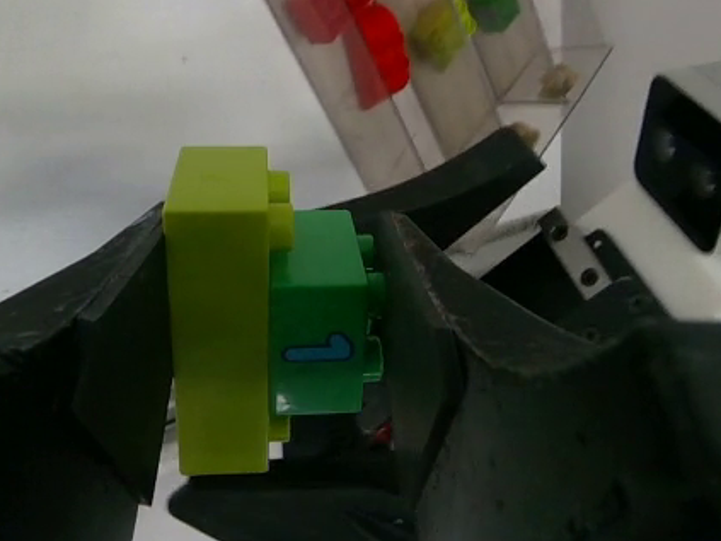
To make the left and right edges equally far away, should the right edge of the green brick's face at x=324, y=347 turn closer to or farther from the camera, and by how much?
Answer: turn it 6 degrees closer to the camera
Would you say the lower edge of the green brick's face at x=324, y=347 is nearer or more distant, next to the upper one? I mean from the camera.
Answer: more distant
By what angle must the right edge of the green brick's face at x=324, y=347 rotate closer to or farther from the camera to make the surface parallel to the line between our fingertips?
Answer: turn it 4 degrees closer to the camera
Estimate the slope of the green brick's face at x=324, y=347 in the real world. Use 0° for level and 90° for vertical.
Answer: 40 degrees
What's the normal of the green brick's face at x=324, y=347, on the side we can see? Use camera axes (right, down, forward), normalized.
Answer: (0.13, 0.48, -0.87)
